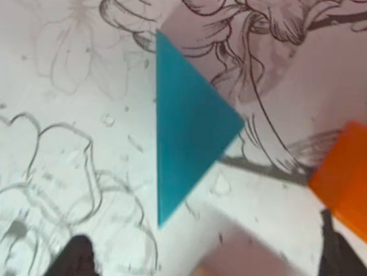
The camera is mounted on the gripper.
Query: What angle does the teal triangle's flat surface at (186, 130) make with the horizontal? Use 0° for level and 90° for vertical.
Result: 2 degrees
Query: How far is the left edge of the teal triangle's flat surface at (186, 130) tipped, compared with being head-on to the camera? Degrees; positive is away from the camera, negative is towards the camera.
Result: -1
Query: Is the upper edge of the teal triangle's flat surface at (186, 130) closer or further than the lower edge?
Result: closer
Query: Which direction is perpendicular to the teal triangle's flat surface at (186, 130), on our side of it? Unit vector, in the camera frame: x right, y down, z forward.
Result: x=0.02, y=0.21, z=-0.98
